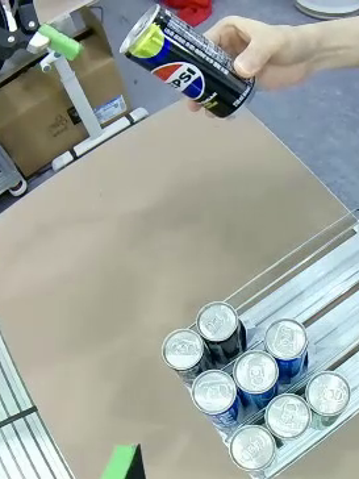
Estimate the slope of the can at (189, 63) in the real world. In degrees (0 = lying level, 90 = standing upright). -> 54°
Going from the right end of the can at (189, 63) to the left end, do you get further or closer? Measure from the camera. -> Closer
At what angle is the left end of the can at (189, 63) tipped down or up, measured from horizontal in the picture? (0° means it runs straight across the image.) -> Up by 39°
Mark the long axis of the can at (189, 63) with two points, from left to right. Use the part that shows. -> (137, 23) and (240, 106)
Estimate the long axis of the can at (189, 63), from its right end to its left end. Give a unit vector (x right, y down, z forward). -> x=-0.74, y=-0.43, z=-0.52
